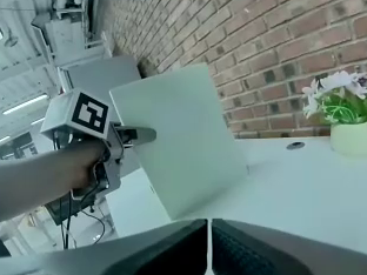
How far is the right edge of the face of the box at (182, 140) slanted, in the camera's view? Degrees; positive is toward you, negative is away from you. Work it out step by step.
Normal (right, down, forward): [0.33, 0.01, -0.95]
Result: -19
